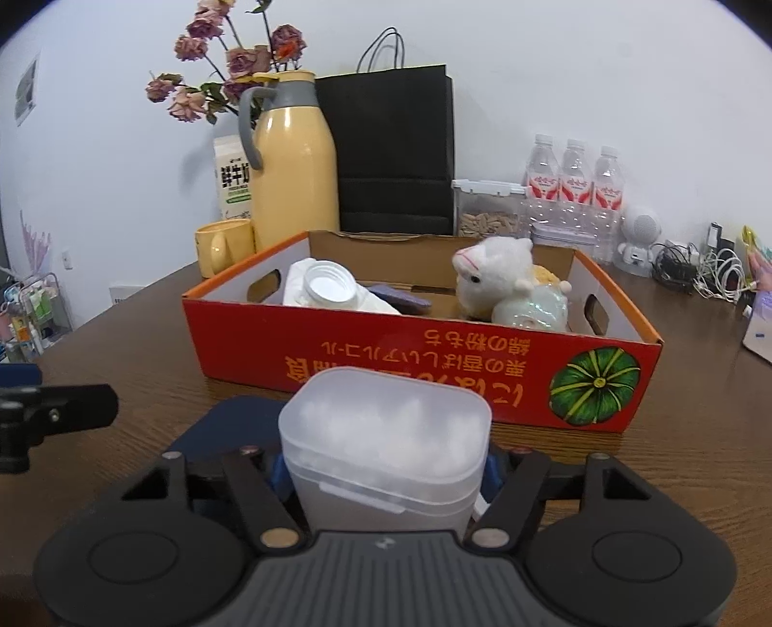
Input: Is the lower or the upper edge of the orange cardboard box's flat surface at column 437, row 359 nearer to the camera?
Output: Upper
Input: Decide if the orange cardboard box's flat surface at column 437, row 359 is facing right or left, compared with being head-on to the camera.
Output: Left
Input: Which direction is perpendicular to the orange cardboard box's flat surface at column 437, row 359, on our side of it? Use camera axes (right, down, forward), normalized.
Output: x=-0.24, y=0.45, z=-0.86
